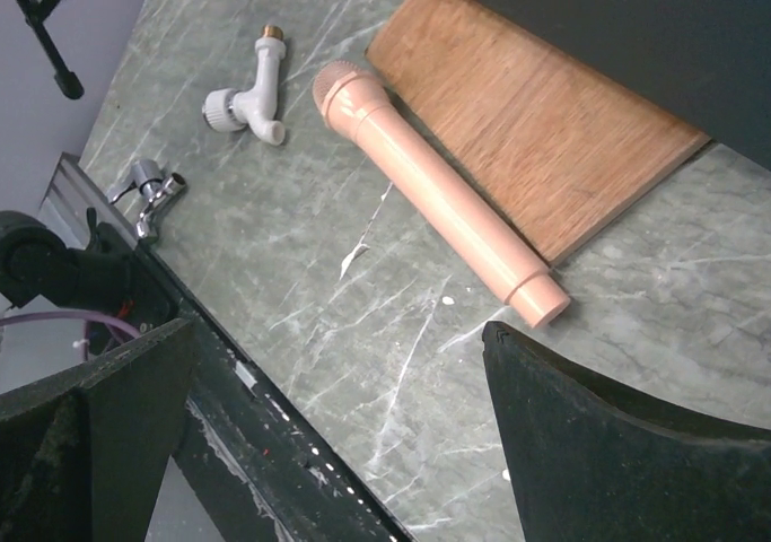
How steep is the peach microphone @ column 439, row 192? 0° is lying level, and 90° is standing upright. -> 5 degrees
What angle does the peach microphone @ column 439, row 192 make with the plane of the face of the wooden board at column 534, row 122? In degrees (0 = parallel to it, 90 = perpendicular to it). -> 5 degrees
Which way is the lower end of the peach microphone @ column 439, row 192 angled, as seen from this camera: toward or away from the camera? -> Toward
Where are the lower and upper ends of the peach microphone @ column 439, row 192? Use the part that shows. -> column 554, row 316 and column 323, row 68
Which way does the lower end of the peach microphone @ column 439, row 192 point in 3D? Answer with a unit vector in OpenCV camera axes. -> (0.56, 0.72, -0.41)
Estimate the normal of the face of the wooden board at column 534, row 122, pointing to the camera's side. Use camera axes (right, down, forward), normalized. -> (-0.55, -0.15, -0.82)
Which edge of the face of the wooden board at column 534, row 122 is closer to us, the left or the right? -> Right
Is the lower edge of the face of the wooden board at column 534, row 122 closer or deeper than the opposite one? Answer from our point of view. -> Closer
